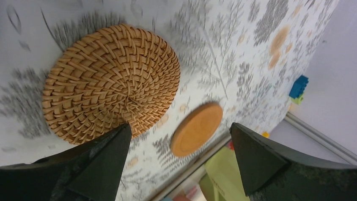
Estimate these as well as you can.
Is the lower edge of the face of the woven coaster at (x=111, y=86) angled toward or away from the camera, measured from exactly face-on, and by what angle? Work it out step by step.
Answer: Normal (right, down, forward): (0.61, 0.52, -0.60)
Result: 30 deg away
